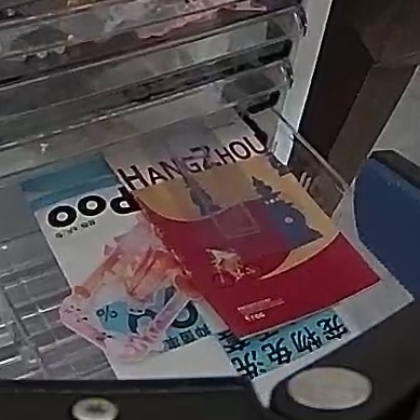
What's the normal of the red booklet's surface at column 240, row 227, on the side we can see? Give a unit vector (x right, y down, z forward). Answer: (0.23, -0.66, -0.71)
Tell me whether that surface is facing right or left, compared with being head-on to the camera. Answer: Right.
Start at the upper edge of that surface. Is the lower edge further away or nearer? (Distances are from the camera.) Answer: Nearer.
